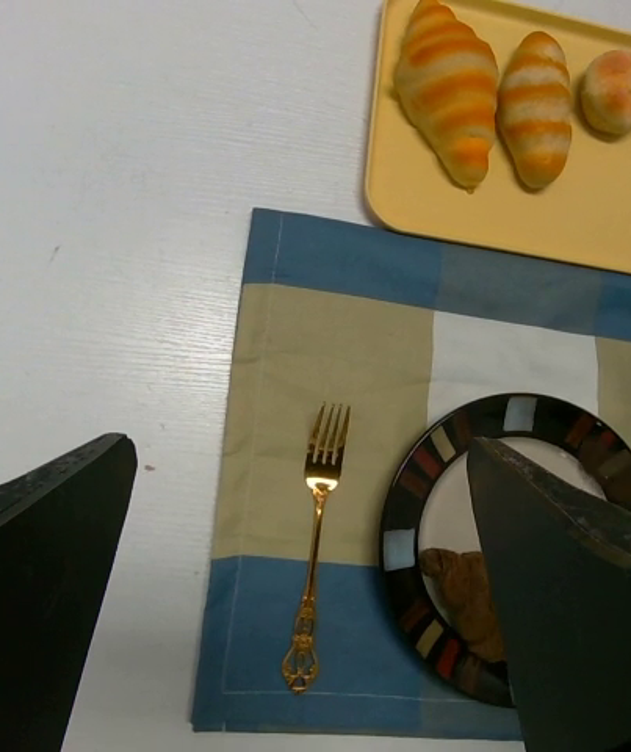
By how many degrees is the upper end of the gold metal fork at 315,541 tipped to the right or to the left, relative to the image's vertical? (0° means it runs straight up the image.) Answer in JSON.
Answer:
{"direction": "right", "degrees": 7}
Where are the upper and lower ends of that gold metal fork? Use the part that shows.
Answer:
331,403 and 297,693
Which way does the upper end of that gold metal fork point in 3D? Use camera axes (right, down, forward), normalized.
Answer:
[0.12, -0.98, 0.14]
